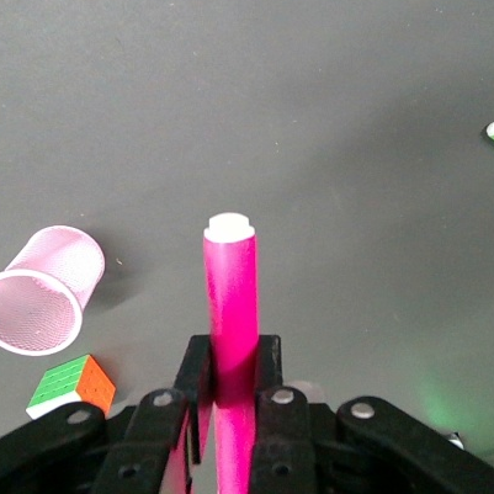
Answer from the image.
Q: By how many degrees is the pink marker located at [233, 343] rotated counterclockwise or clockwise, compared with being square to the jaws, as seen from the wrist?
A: 0 degrees.
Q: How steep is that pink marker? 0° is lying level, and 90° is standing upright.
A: 9 degrees.
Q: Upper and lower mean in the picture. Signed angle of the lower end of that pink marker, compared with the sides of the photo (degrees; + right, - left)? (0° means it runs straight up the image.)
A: 2
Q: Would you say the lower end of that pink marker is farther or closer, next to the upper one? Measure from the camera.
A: Farther.
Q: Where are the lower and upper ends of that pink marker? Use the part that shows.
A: [239, 493] and [228, 213]
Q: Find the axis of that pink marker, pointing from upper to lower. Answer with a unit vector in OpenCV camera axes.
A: [0.03, 0.95, 0.32]
